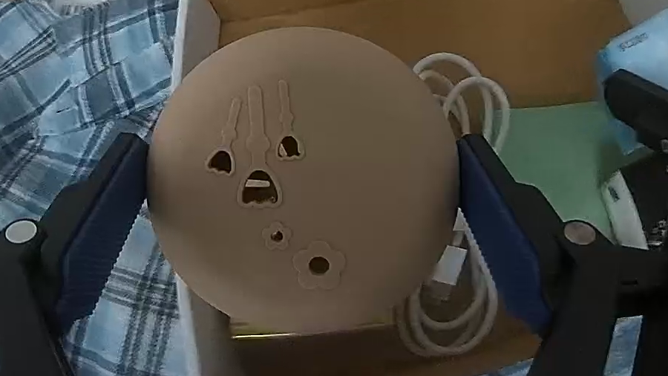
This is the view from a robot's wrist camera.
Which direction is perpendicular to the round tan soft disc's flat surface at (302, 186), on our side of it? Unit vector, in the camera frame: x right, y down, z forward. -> [0.01, 0.06, -1.00]
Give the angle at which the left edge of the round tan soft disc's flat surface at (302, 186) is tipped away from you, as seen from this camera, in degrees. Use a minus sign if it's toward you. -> 3
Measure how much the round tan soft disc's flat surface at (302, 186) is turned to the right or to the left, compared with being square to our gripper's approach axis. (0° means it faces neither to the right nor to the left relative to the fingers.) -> to the left by 5 degrees
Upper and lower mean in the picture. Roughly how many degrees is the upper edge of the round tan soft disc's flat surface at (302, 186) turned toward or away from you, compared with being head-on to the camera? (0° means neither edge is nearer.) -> toward me by 3 degrees
